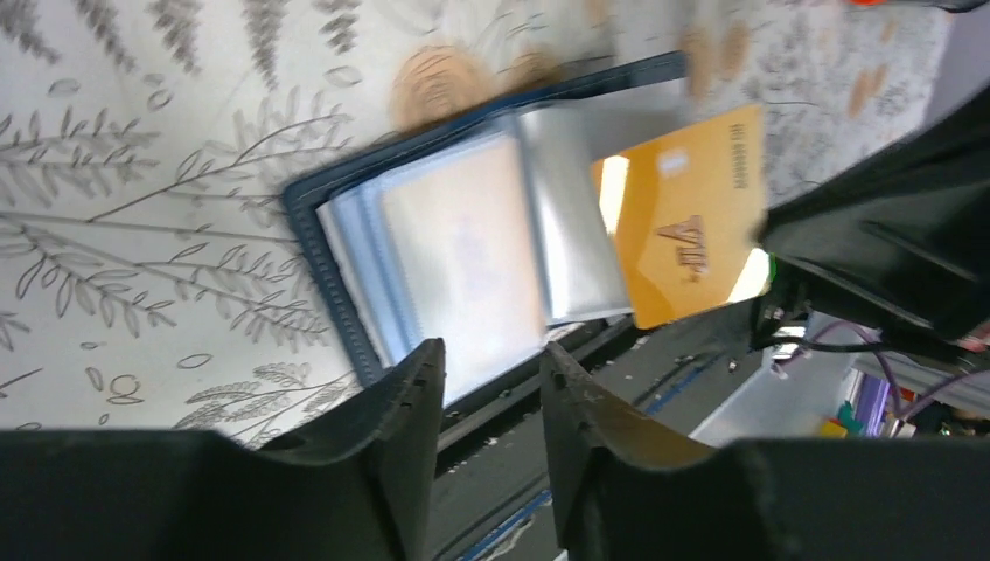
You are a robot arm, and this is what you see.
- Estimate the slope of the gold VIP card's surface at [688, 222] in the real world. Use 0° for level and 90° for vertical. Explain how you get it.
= Normal (right, down, forward): x=0.04, y=0.64, z=-0.77
Up: x=0.64, y=0.29, z=-0.72
Result: 41 deg
